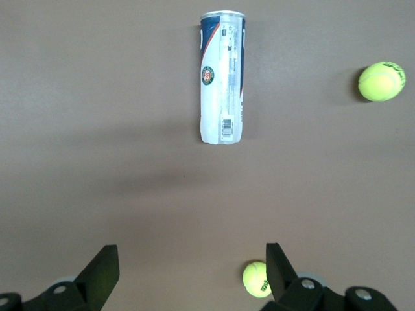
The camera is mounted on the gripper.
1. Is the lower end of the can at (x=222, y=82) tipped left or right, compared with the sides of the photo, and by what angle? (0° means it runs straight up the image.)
1 degree left
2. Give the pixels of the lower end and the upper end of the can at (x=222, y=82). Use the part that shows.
(x=221, y=144) and (x=224, y=10)
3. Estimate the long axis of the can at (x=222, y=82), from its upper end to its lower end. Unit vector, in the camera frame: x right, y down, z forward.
[-0.01, 0.97, 0.24]
